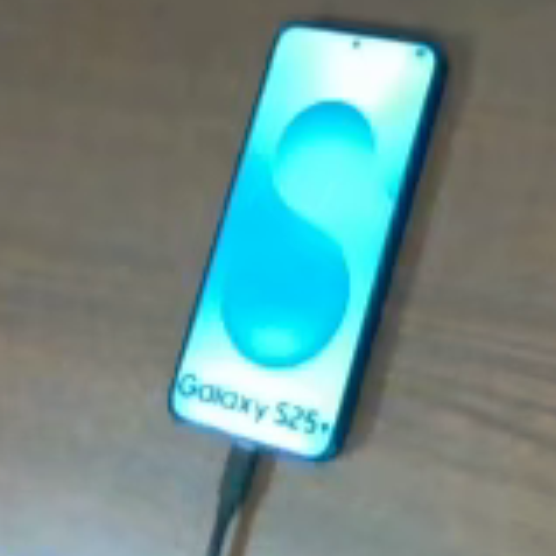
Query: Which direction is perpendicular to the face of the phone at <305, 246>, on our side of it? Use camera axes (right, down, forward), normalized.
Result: x=-0.56, y=-0.18, z=-0.81
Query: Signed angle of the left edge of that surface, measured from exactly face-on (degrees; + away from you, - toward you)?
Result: 34
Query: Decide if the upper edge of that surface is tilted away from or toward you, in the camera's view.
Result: away from me
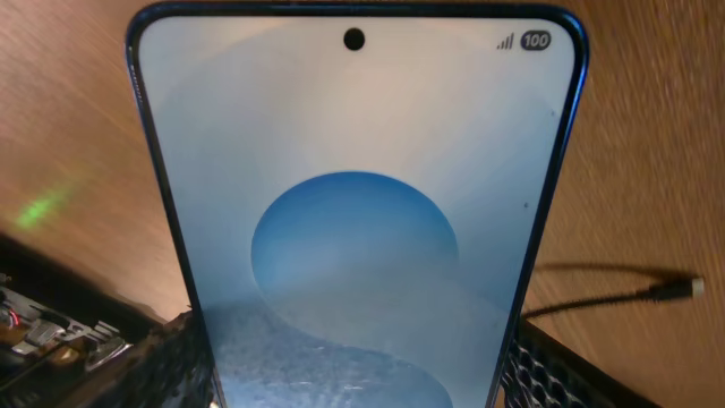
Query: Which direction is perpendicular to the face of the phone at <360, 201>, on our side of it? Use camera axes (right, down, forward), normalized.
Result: x=-0.03, y=0.41, z=-0.91
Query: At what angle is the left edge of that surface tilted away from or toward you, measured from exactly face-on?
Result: away from me by 2 degrees
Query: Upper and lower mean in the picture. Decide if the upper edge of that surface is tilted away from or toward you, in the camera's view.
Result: toward me
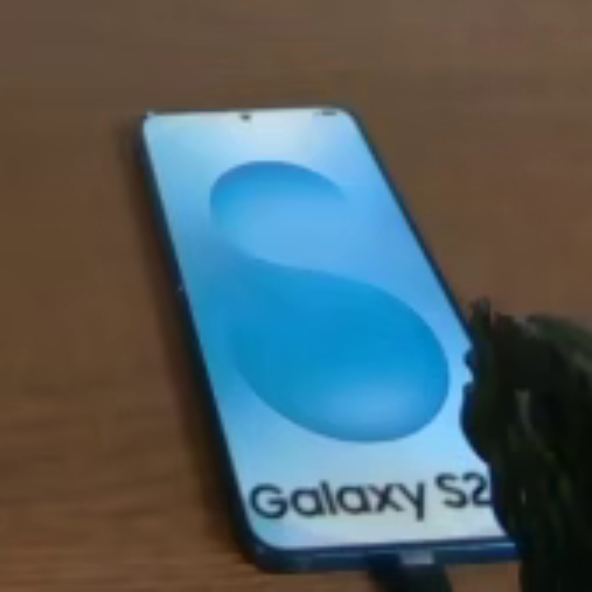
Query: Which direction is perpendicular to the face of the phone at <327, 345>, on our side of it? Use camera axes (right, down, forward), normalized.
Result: x=0.15, y=-0.69, z=-0.71
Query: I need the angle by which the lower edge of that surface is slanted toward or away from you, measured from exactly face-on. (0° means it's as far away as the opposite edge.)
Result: toward me by 42 degrees
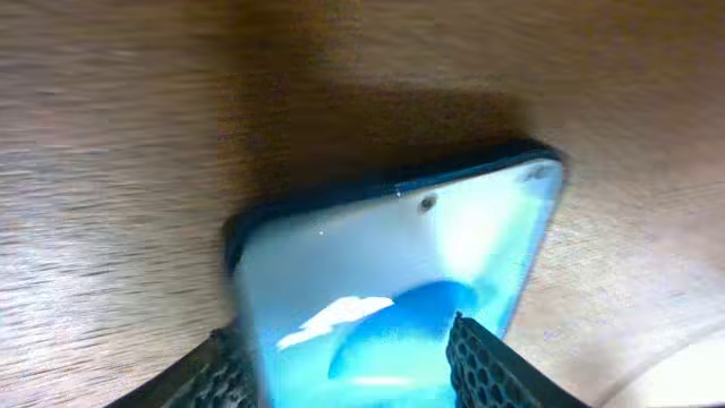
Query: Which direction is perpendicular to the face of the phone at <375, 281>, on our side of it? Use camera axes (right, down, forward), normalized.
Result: x=0.23, y=0.49, z=-0.84
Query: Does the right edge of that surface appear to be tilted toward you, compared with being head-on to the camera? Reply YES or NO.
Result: NO
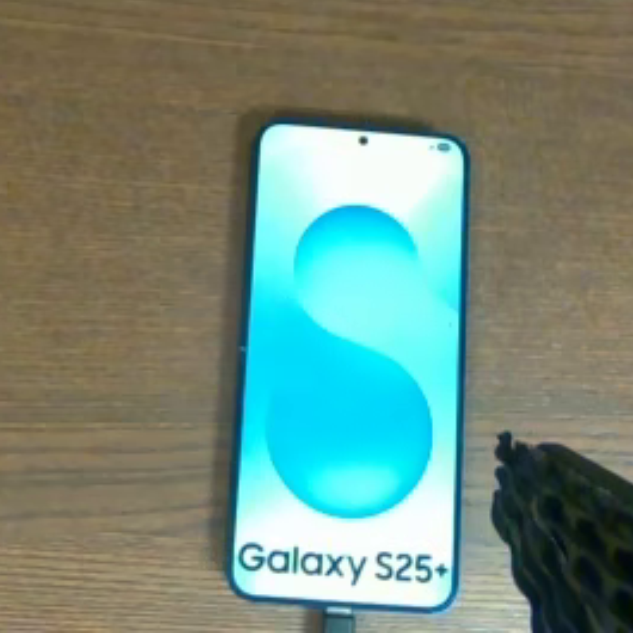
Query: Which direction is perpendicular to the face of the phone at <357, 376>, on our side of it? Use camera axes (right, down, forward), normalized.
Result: x=0.23, y=-0.02, z=-0.97
